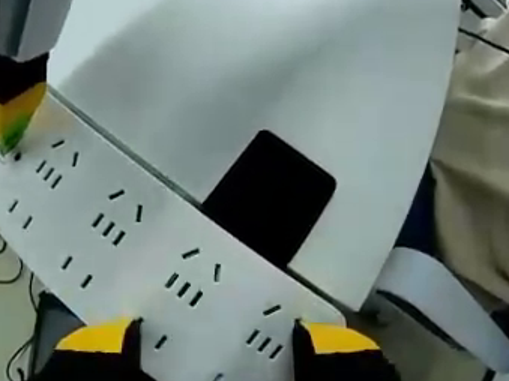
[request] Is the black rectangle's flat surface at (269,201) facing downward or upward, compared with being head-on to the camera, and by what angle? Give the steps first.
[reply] Normal (right, down, forward): x=0.17, y=-0.27, z=-0.95
Result: Up by 14°
